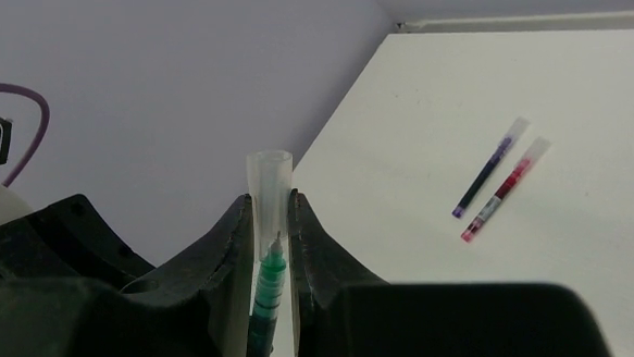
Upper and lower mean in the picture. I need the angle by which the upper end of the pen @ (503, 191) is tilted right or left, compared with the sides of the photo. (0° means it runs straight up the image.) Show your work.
Ends: upper (545, 139); lower (464, 240)
Result: 39 degrees right
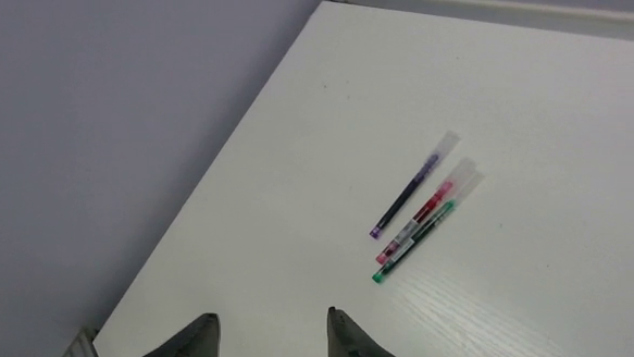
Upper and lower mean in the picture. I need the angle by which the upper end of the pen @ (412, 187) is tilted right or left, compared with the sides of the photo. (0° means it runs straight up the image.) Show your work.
Ends: upper (455, 133); lower (372, 236)
Result: 39 degrees right
